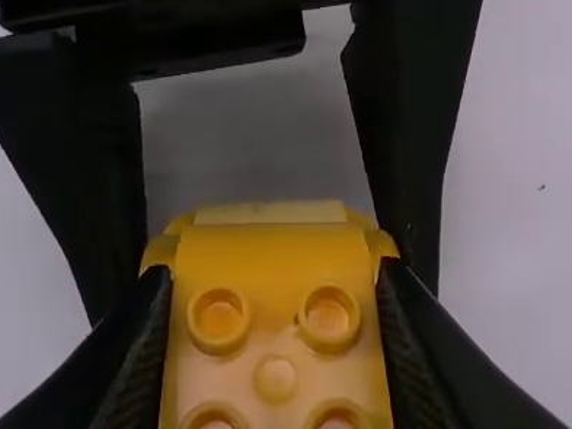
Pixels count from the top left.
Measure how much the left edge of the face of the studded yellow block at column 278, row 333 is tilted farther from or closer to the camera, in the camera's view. 2° closer to the camera
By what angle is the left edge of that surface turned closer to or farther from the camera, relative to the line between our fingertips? 2° closer to the camera
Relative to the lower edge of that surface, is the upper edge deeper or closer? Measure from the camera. deeper
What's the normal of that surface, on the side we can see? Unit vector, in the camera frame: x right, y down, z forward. [0.04, -0.36, -0.93]
